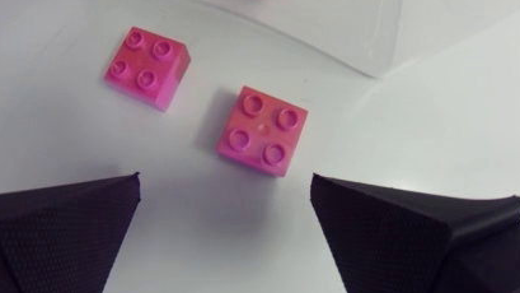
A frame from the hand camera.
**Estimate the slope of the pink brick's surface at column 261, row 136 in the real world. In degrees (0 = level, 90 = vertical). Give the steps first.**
Normal (right, down, forward): (0.05, -0.09, -1.00)
Up: (0.08, -0.12, -0.99)
Result: 2°.

